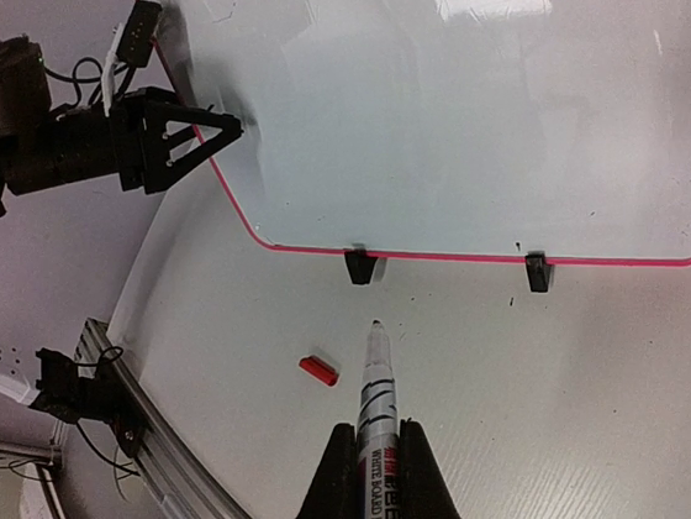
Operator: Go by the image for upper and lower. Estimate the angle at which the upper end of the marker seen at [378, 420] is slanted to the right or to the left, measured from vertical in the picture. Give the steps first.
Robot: Ends: upper [379, 321]; lower [377, 518]
Result: To the right by 1 degree
